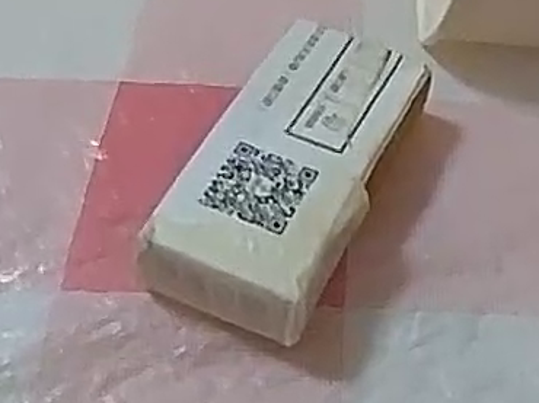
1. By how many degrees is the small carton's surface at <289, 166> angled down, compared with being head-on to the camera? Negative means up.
-42
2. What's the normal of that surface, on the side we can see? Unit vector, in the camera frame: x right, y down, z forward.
(0.03, -0.64, -0.77)
